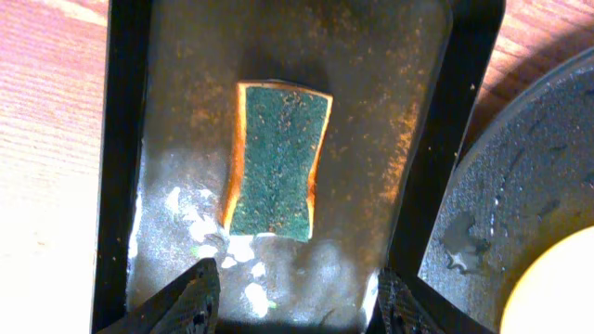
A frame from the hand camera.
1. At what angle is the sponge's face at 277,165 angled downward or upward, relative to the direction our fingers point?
11 deg upward.
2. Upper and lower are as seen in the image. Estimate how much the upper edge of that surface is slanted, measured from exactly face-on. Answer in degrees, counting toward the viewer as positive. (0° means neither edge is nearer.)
14
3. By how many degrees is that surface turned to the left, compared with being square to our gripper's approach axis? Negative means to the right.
-7
